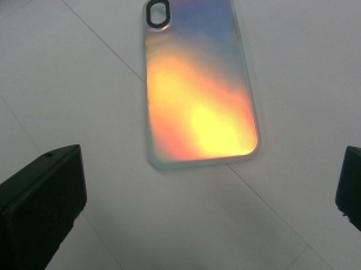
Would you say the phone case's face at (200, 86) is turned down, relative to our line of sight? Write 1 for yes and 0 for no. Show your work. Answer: Normal (right, down, forward): x=-0.09, y=-0.36, z=-0.93
Result: 0
